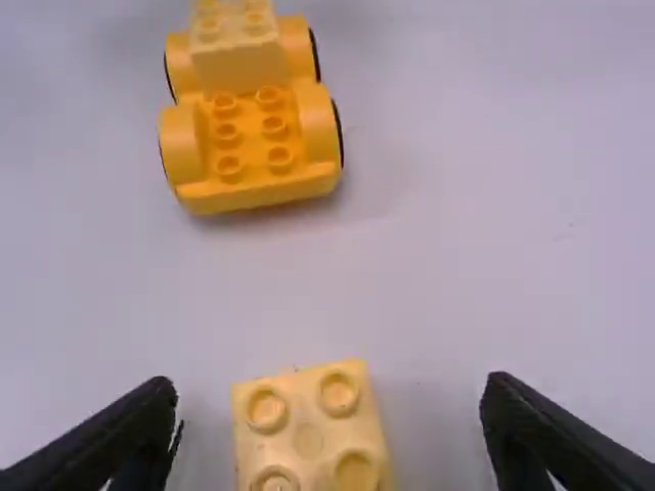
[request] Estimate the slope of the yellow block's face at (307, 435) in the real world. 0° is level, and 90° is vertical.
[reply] 5°
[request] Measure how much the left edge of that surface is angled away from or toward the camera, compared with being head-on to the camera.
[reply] away from the camera by 6°
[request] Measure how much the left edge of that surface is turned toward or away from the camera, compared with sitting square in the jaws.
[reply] away from the camera by 2°
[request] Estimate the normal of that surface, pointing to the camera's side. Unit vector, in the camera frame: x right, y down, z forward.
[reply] (-0.05, -0.49, -0.87)
